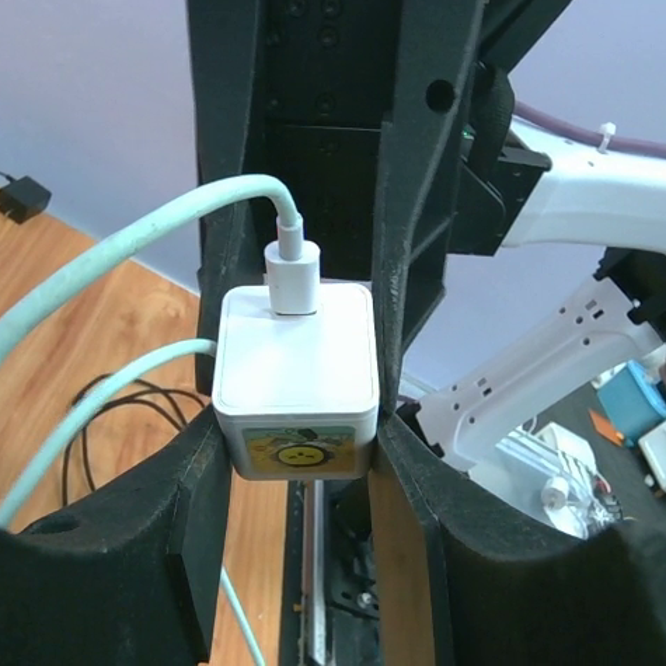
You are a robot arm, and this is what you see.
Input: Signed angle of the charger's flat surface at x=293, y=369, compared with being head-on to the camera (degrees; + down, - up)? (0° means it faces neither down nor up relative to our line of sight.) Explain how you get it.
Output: Normal (right, down, forward): (0.00, -0.58, -0.82)
Result: -32
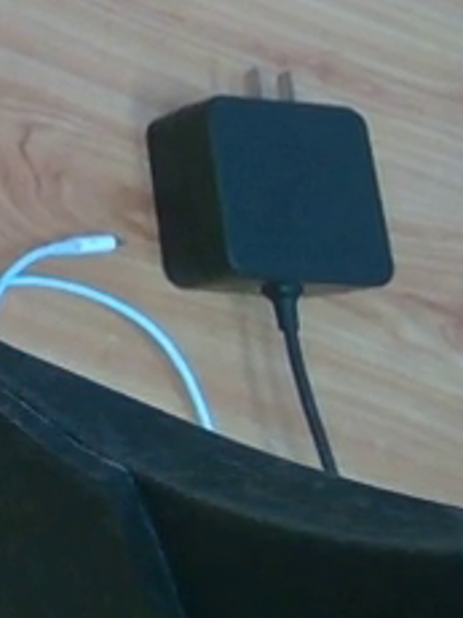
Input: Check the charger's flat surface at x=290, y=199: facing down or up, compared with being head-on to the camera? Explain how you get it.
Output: Normal (right, down, forward): (0.65, -0.15, -0.75)
Result: up
